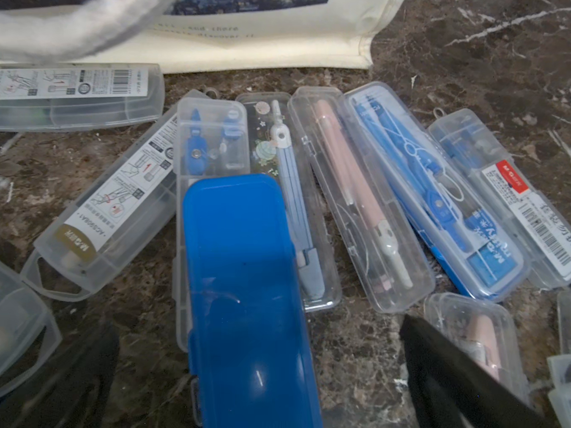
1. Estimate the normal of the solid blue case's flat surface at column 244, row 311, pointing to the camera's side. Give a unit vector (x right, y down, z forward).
(0.27, -0.11, -0.96)
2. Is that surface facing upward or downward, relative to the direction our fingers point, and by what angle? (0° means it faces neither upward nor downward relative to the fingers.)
41 degrees up
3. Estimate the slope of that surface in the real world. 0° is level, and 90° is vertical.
13 degrees
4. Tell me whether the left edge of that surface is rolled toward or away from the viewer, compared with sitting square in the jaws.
Toward
